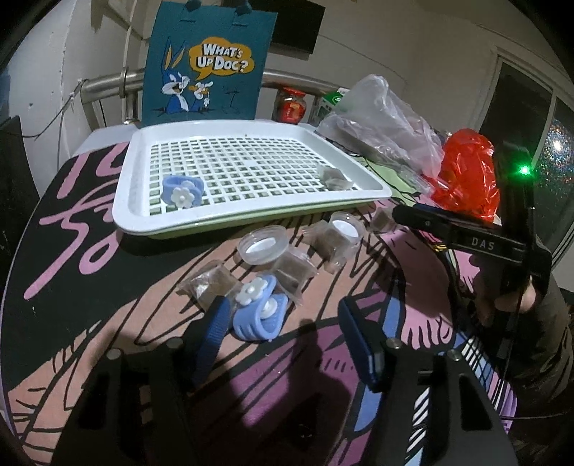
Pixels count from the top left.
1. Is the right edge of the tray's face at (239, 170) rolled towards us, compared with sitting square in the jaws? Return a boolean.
false
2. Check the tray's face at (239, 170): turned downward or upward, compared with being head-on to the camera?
up
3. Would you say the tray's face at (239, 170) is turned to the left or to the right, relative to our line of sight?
right
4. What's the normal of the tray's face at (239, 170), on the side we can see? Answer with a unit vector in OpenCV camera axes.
x=0.23, y=-0.72, z=-0.65
